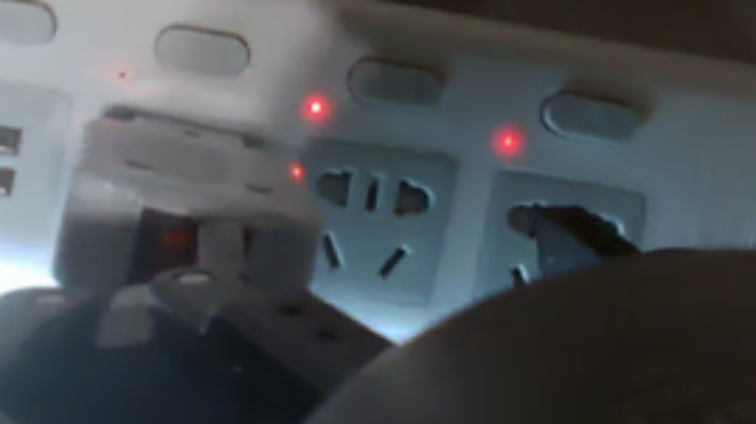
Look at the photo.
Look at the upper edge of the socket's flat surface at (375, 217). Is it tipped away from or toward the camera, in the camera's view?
toward
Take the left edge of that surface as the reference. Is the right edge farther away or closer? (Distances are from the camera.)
farther away
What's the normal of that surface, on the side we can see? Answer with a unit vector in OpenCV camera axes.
x=0.20, y=0.31, z=-0.93
